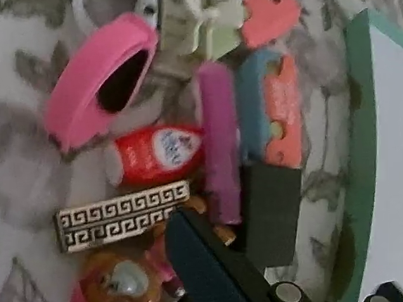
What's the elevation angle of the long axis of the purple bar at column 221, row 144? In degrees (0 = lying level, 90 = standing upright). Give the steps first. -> Ends: upper column 211, row 61; lower column 225, row 227
Axis, lower to upper (right, down, forward): [-0.08, -0.98, 0.16]
Up: [0.46, -0.21, -0.86]
Result: 1°
